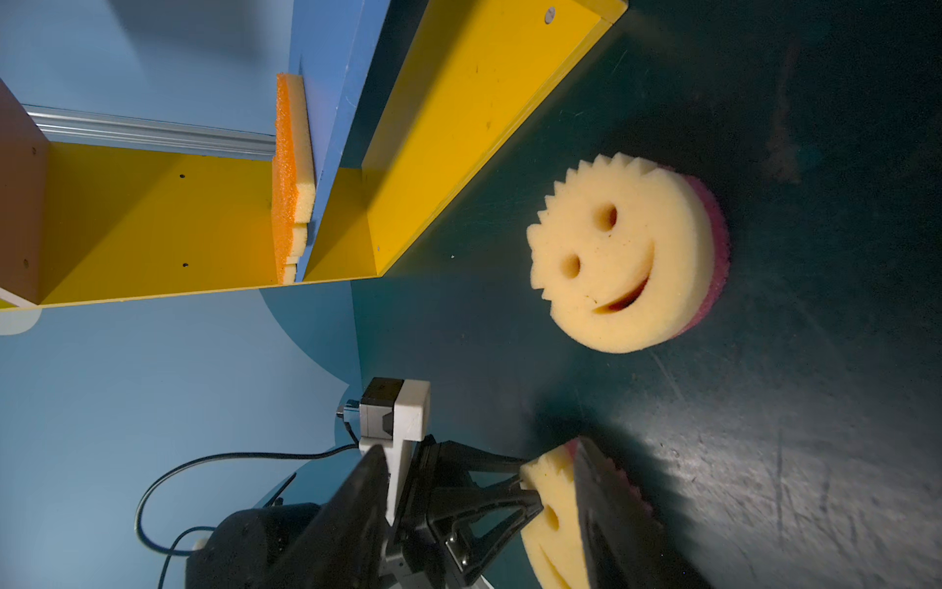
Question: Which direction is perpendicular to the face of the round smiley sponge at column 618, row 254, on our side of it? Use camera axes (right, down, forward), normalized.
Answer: x=-0.83, y=0.12, z=-0.55

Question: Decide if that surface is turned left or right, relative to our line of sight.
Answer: left

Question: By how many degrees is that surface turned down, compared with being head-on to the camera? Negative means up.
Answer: 3

